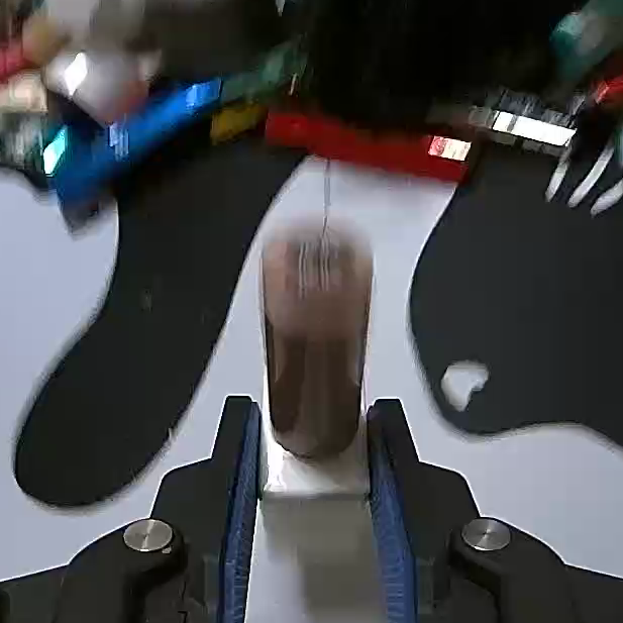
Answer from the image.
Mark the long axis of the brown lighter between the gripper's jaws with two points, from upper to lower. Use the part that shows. (315, 223) and (313, 461)
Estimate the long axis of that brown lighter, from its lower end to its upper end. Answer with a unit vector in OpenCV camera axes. x=0.00, y=-0.81, z=-0.59
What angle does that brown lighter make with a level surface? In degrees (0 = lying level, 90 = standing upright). 59°.
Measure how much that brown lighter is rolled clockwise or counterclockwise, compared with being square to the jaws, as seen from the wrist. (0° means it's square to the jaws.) 0°.
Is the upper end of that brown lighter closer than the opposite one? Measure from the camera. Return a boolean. True
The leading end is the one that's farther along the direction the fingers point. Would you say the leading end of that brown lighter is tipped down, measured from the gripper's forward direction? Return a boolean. True
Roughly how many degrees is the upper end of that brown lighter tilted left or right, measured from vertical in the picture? 0°.
